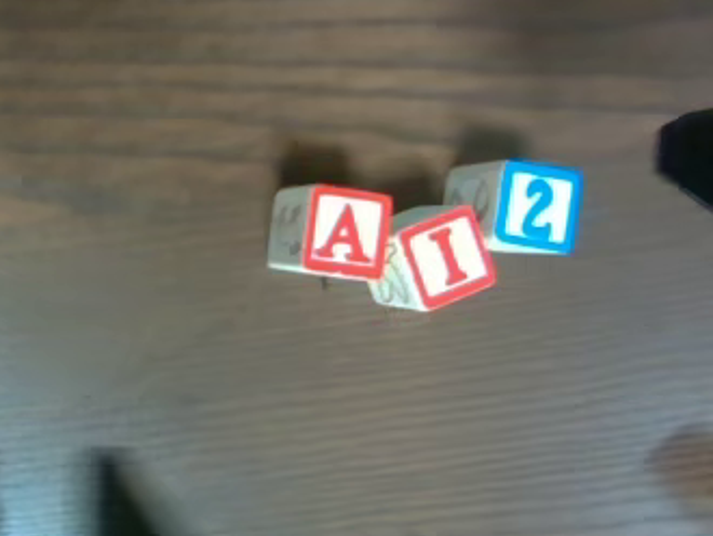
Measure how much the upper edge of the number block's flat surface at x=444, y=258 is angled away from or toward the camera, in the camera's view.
toward the camera by 2 degrees
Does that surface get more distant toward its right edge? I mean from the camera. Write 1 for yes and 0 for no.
1
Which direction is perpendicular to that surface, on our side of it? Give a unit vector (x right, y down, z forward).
(0.48, 0.04, -0.88)
